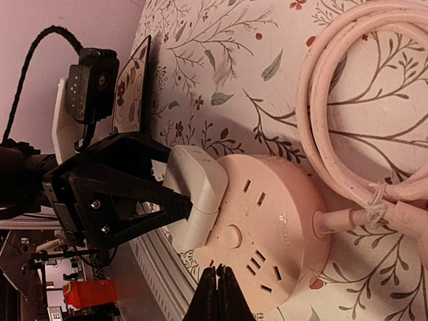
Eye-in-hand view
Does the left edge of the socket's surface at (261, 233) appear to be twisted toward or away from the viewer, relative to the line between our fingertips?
Away from the viewer.

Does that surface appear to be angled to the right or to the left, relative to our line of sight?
To the left.

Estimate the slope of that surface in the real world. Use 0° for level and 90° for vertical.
1°.

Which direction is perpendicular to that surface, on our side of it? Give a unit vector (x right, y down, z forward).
[-0.80, -0.05, -0.60]

